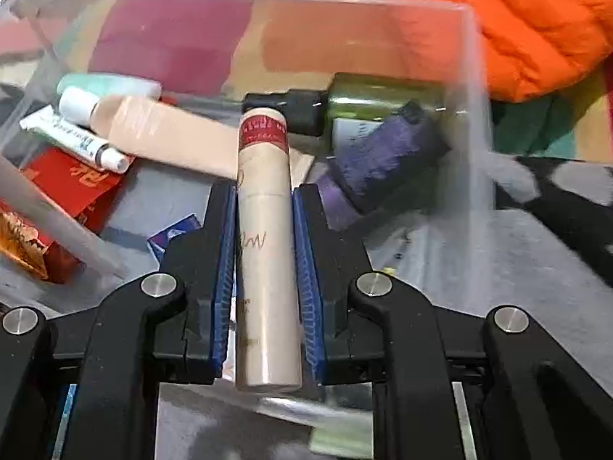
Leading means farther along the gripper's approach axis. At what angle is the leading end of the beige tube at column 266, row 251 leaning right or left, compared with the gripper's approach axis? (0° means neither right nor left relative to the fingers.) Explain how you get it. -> Ends: upper column 264, row 108; lower column 268, row 392
Axis, lower to upper (right, down, forward): [-0.06, -0.91, 0.41]
Fingers: [-0.10, -0.54, 0.84]
Result: 0 degrees
